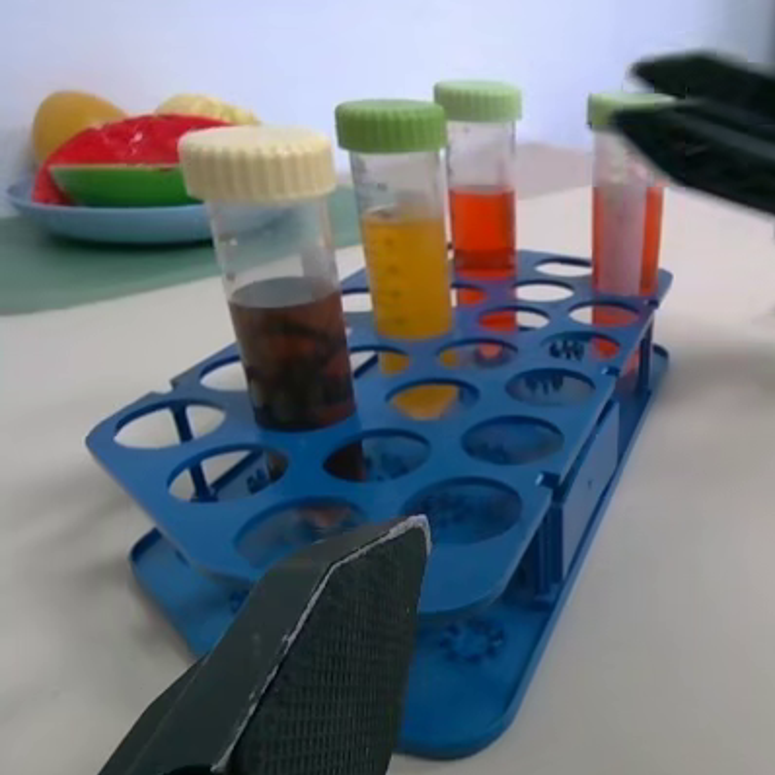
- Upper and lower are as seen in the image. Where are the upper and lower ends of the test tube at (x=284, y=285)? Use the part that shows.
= (x=256, y=126) and (x=310, y=429)
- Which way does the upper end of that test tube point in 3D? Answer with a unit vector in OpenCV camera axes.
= (-0.08, -0.87, -0.48)
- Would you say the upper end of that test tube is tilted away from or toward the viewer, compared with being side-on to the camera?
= toward the viewer
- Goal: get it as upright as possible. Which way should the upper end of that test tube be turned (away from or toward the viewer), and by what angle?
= turn it away from the viewer by 4 deg
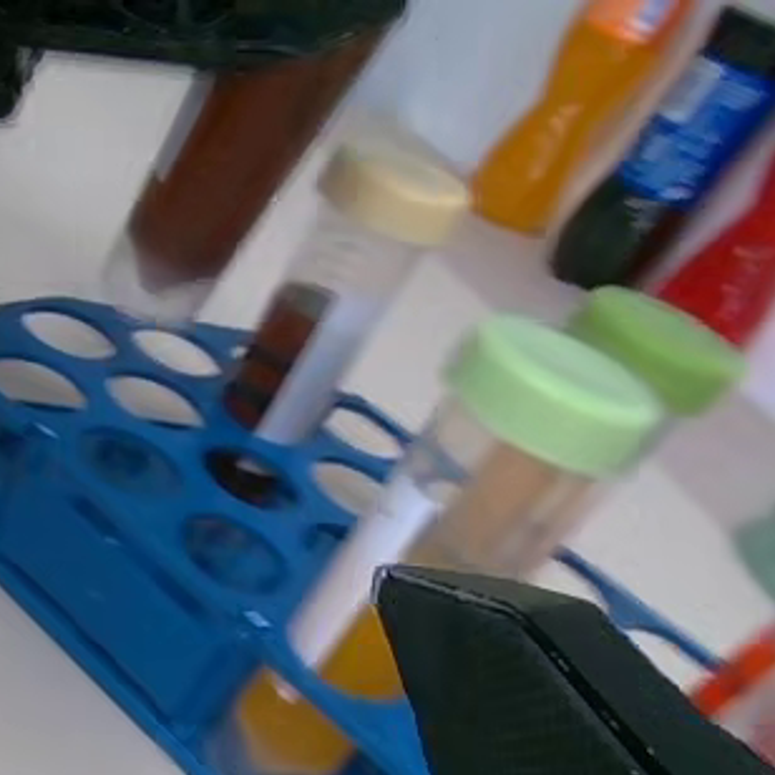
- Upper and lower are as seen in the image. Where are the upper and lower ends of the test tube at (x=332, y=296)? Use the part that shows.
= (x=418, y=144) and (x=256, y=433)
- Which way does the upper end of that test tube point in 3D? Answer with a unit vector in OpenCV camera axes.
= (0.47, -0.80, -0.37)
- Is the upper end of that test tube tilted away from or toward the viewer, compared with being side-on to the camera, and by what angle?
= toward the viewer by 20 deg
